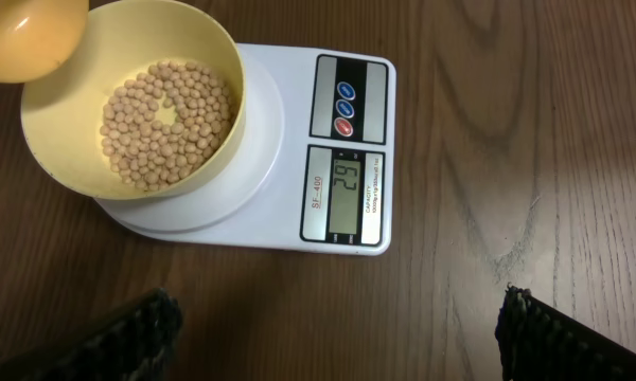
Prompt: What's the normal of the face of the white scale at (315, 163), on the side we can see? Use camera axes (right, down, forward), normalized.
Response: (0.03, -0.23, -0.97)

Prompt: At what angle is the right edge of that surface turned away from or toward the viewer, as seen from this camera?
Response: 1 degree away from the viewer

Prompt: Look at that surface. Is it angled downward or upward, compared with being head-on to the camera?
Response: upward

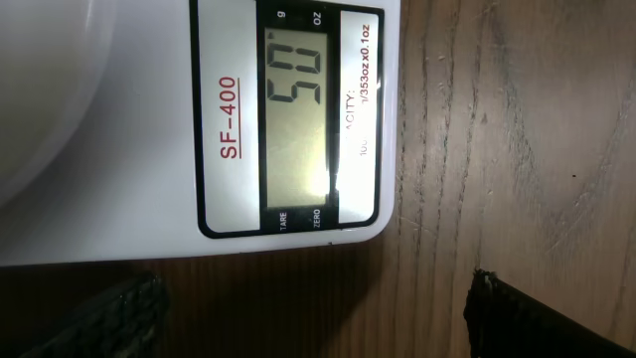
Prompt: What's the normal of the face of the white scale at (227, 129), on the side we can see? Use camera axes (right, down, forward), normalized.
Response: (0.27, 0.12, -0.96)

